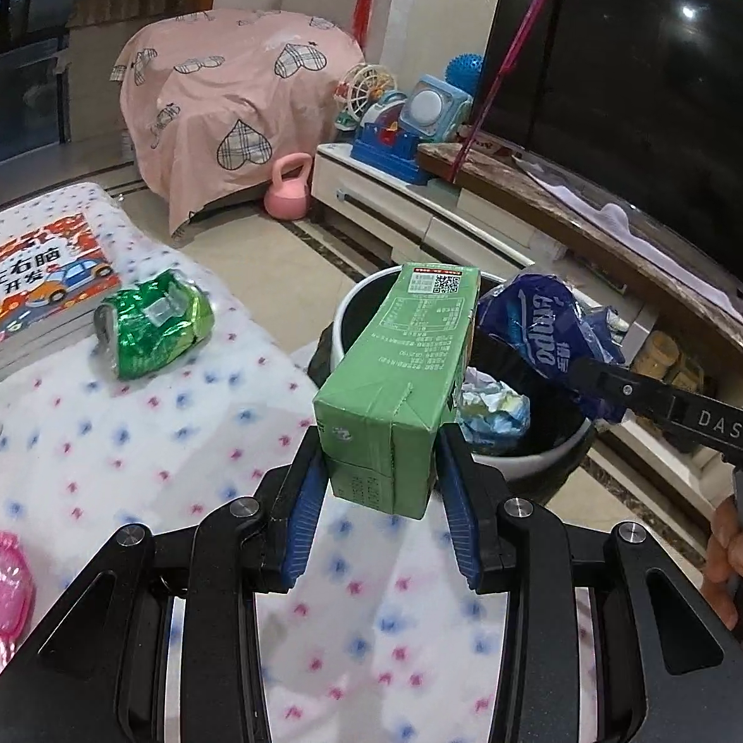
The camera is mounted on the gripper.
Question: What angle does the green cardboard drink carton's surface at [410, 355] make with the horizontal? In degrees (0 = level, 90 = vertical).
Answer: 14°

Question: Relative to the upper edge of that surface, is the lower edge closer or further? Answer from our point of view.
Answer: closer

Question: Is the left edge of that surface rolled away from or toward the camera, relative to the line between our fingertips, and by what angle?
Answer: 3° away

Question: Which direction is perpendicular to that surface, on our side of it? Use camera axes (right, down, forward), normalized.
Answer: (-0.04, -0.77, -0.64)

